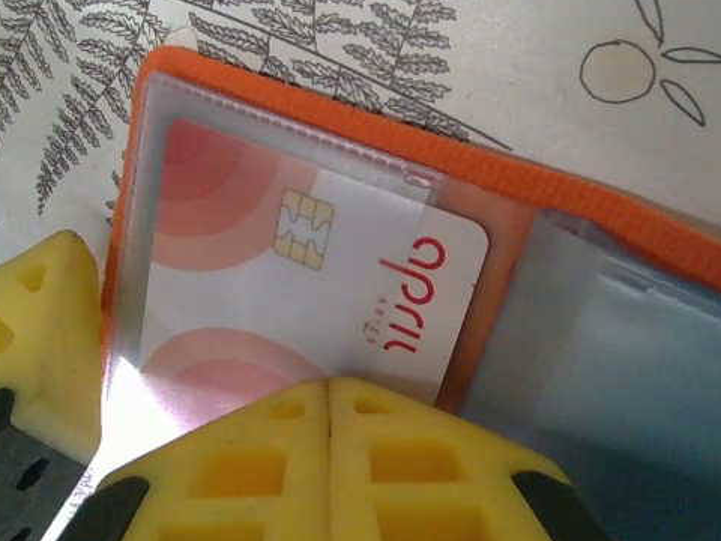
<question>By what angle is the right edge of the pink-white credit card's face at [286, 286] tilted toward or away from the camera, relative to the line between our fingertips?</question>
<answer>27° toward the camera</answer>
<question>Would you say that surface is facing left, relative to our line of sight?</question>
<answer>yep</answer>
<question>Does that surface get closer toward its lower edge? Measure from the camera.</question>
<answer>nope</answer>
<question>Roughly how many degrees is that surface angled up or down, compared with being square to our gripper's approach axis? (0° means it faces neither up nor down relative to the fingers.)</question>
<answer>11° up</answer>
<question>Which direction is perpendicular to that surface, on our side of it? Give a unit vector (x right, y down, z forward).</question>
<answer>x=-0.39, y=0.35, z=-0.85</answer>
